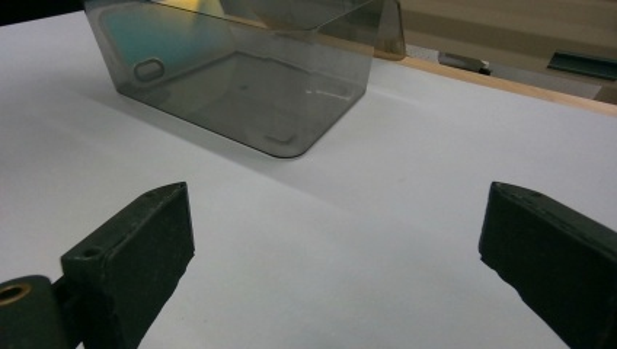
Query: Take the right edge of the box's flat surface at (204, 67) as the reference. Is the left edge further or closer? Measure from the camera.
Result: further
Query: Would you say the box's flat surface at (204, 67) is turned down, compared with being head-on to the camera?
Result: yes
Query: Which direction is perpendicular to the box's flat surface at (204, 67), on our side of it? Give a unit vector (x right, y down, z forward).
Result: [-0.49, 0.55, -0.68]
